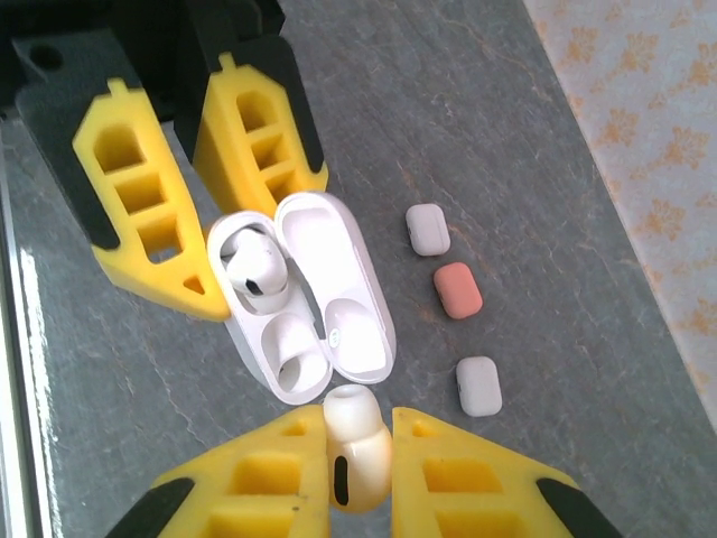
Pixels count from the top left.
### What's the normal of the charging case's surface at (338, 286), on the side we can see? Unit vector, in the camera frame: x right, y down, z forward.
(-0.34, 0.40, -0.85)

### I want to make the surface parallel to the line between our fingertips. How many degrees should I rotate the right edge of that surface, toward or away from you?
Turn it away from me by 19 degrees.

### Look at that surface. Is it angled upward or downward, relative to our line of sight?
Down.

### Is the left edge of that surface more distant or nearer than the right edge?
More distant.

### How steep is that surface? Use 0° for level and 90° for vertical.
56 degrees.

